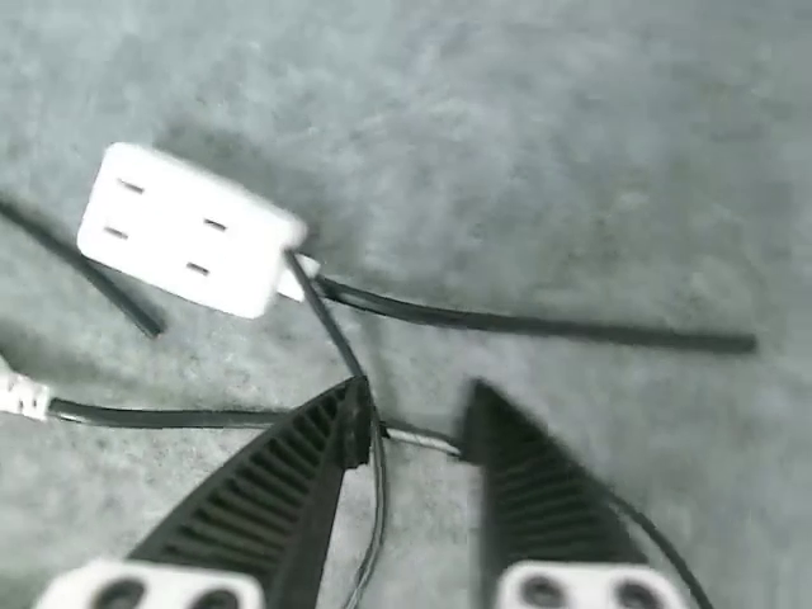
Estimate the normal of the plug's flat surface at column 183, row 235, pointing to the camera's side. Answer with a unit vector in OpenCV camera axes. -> x=0.03, y=0.19, z=-0.98
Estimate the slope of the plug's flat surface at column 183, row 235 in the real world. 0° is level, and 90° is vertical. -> 5°
